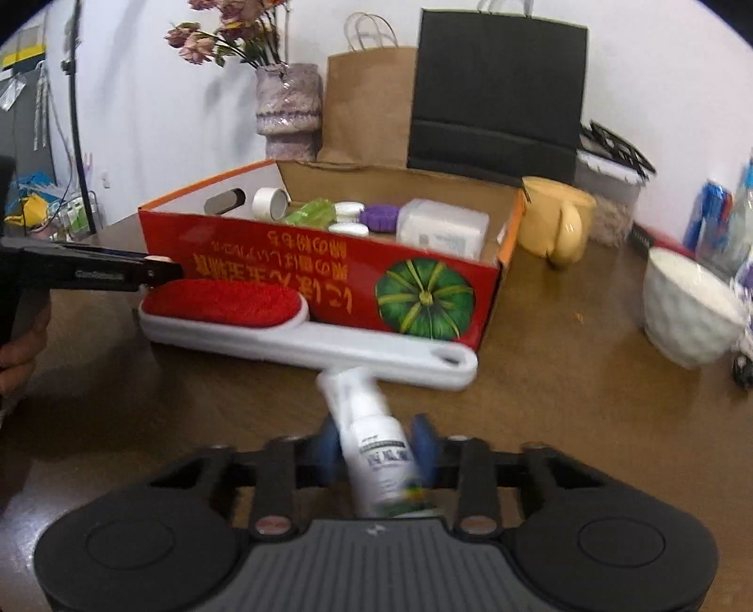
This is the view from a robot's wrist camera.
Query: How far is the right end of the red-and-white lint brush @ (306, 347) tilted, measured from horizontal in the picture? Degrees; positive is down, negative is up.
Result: 6
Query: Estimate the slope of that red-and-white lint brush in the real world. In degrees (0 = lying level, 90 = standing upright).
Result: 0°
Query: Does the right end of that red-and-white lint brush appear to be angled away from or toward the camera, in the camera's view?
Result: toward
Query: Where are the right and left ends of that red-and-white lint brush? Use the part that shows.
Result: (477, 365) and (136, 326)
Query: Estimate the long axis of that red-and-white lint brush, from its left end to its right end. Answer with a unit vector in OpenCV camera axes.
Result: (0.99, 0.10, -0.08)
